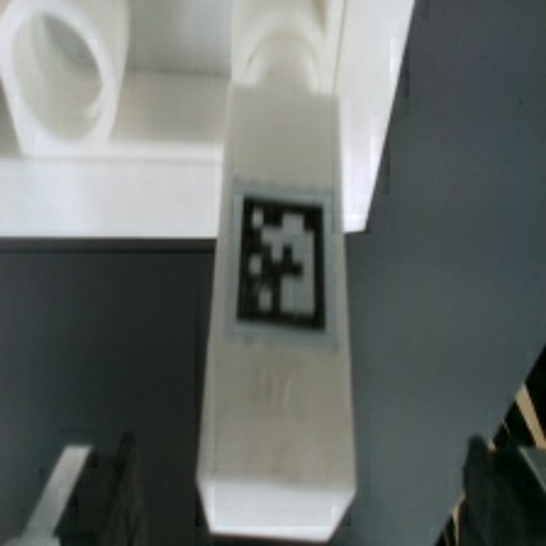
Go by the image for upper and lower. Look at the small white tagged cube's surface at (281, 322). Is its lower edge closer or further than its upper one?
closer
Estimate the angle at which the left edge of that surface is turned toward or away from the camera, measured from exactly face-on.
6° toward
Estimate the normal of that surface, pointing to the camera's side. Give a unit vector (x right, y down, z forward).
(0.07, -0.48, -0.87)
